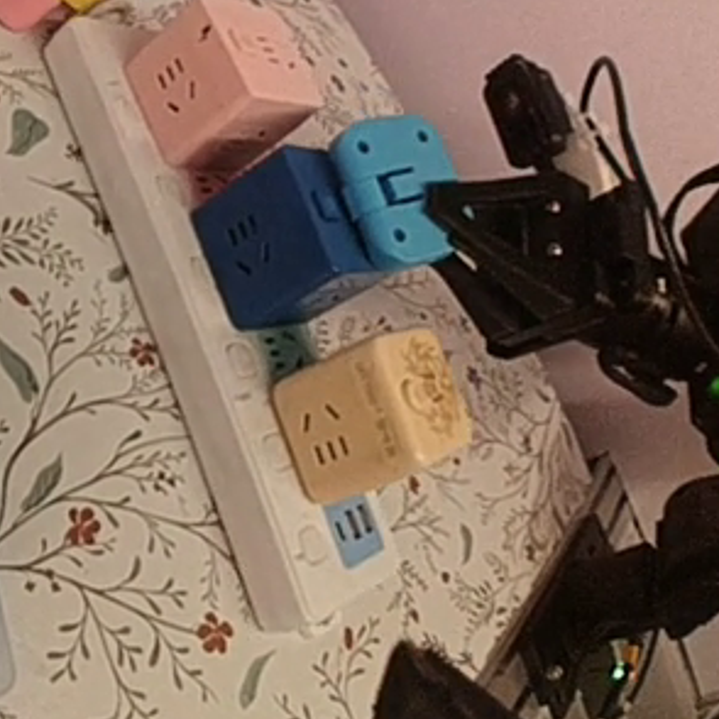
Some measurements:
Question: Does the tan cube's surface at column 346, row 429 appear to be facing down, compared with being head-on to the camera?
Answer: yes

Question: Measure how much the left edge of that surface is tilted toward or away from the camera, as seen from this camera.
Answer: away from the camera by 30°

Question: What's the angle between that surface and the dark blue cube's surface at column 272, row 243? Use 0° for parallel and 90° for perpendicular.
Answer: 1°

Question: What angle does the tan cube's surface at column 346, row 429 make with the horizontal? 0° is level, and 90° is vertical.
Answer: 89°

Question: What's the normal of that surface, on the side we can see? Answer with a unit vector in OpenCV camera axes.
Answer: [-0.47, 0.17, -0.87]

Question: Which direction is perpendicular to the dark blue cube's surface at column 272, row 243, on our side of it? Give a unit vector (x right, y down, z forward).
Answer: [-0.46, 0.15, -0.88]

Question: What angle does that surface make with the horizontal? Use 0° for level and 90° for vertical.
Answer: 88°

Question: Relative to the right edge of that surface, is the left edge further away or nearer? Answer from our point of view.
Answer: further away

